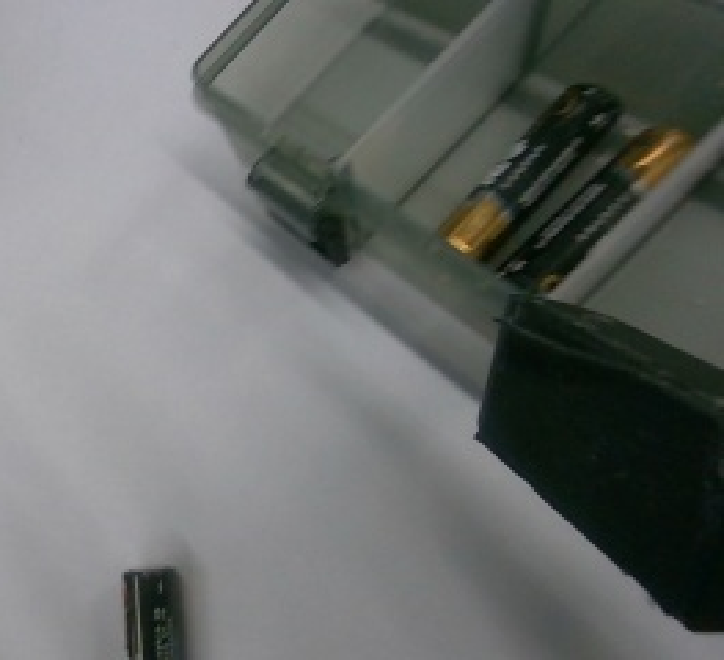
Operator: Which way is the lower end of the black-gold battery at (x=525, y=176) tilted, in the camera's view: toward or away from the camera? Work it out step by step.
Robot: Ends: lower (x=458, y=250); upper (x=604, y=89)
Axis, upper to lower (right, down, forward): x=-0.64, y=0.76, z=-0.12
Result: toward the camera
